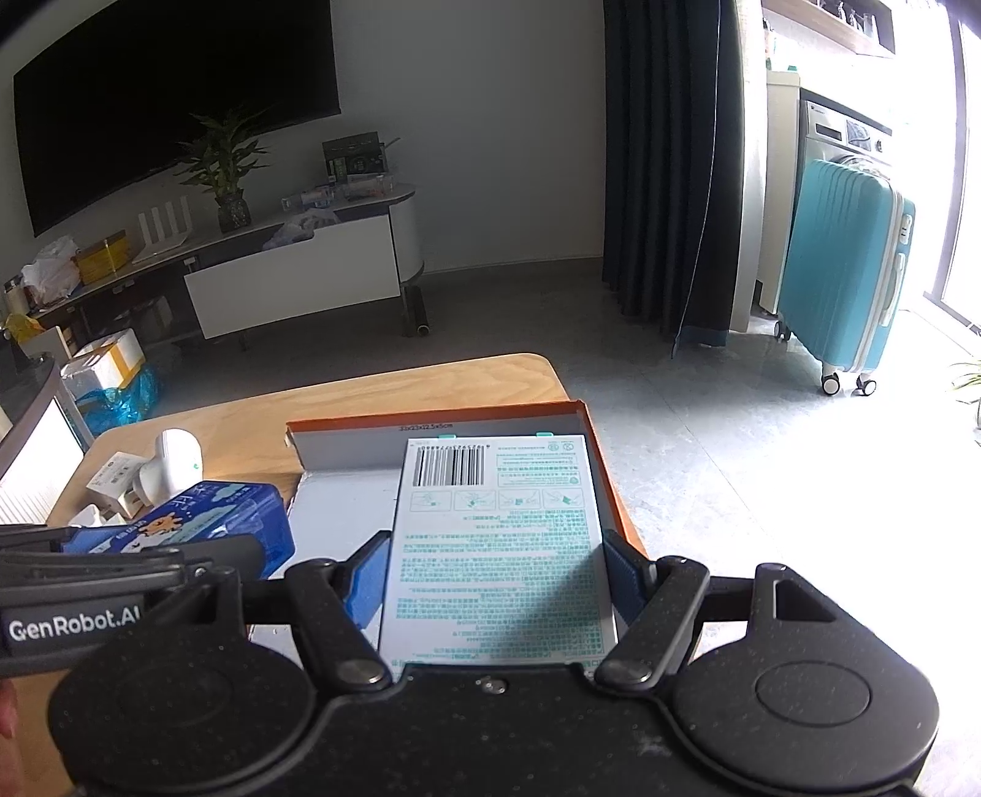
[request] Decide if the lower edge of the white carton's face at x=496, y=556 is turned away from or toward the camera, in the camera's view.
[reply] toward
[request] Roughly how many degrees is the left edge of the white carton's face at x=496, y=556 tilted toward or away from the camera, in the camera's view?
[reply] 2° away
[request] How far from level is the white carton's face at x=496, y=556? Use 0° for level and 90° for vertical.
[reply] 4°
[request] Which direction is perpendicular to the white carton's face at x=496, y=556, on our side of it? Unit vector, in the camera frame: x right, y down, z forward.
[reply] x=-0.04, y=-0.77, z=-0.64
